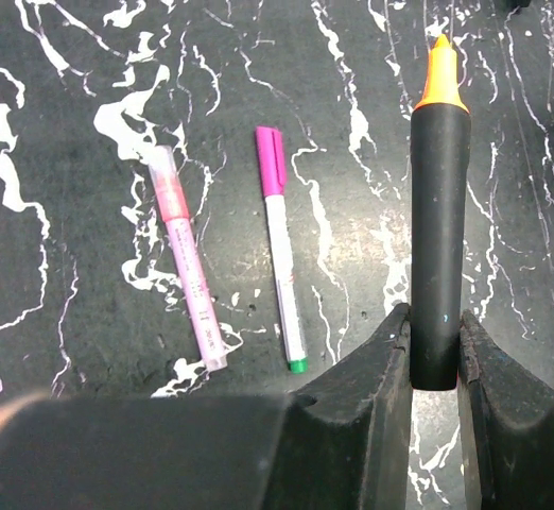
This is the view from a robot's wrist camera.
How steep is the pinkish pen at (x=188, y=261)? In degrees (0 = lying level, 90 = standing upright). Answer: 0 deg
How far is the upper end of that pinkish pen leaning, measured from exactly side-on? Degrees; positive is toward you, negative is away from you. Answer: -8
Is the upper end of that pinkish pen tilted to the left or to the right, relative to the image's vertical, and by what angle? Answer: To the left by 15 deg
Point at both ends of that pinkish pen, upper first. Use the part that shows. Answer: (x=157, y=146) and (x=217, y=369)
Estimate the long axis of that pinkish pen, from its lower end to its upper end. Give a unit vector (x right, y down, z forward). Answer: (-0.25, -0.96, 0.10)
